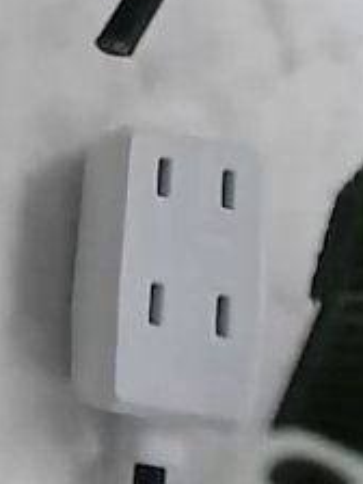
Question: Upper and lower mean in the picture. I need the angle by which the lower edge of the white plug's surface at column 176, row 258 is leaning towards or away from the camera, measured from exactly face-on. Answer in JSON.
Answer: {"direction": "towards", "degrees": 5}

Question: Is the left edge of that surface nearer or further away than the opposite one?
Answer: Nearer

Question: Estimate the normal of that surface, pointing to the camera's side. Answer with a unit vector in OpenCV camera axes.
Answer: x=0.42, y=-0.10, z=-0.90

